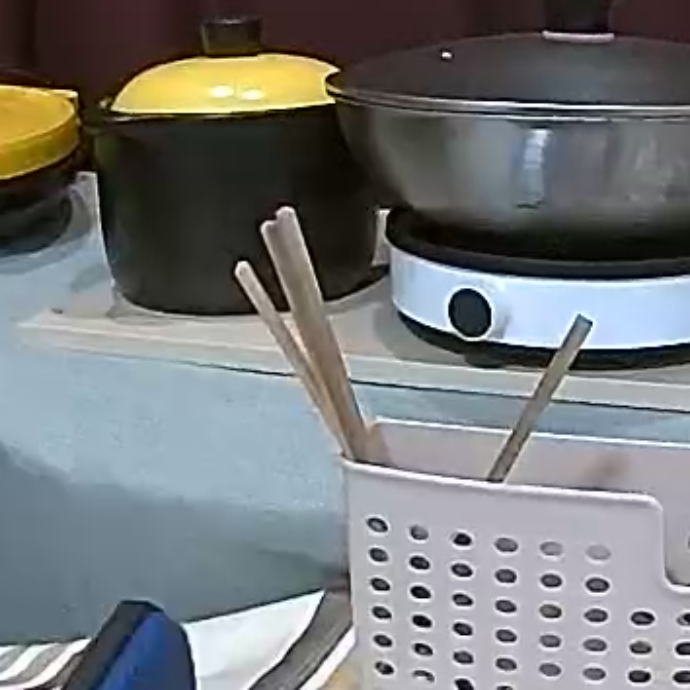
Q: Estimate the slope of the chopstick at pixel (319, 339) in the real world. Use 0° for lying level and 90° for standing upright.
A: 71 degrees
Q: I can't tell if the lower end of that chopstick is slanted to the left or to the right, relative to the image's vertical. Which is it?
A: right
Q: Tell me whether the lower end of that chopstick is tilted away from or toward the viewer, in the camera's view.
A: away
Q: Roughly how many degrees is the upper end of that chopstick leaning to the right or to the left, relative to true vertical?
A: 18 degrees left
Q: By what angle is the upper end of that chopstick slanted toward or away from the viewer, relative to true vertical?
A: 4 degrees away
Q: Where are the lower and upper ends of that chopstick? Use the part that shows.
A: (368, 467) and (273, 210)
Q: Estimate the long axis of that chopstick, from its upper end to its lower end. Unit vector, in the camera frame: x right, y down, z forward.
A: x=0.34, y=0.92, z=0.21
